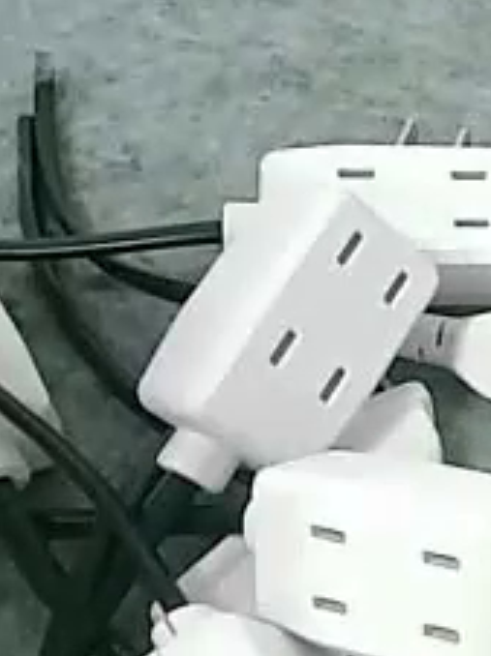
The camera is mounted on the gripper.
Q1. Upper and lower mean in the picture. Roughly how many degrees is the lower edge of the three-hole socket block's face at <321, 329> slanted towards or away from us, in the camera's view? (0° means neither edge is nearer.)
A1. Away from us by 5 deg.

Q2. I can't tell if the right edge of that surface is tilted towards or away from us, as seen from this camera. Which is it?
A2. Away from us.

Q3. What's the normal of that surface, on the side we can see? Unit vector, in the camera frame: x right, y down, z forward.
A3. [0.53, 0.07, -0.85]

